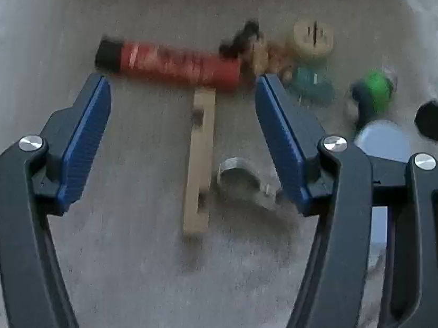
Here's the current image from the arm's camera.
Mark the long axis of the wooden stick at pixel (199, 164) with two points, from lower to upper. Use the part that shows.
(192, 240) and (206, 87)

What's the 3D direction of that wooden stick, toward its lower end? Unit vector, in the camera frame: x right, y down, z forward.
(-0.05, 0.98, -0.17)

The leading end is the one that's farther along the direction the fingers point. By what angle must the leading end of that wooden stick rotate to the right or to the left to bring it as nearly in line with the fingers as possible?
Turn it 7 degrees left.

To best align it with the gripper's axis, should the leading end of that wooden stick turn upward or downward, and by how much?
Turn it 36 degrees down.

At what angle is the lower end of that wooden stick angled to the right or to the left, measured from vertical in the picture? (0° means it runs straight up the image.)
5 degrees left.

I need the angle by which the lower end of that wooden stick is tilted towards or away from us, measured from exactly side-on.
10 degrees towards.

